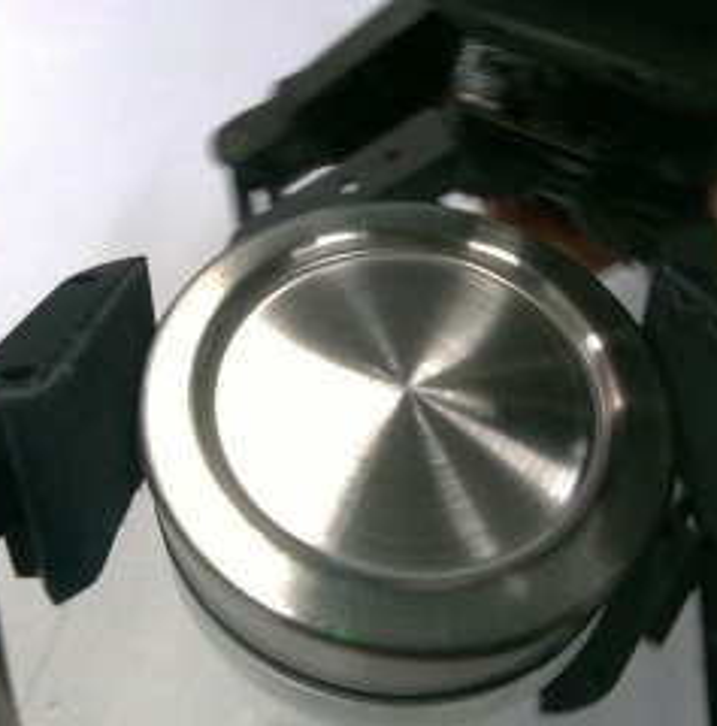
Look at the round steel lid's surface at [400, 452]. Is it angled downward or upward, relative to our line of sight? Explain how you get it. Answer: Normal (right, down, forward): (0.06, -0.53, -0.85)
Result: Upward
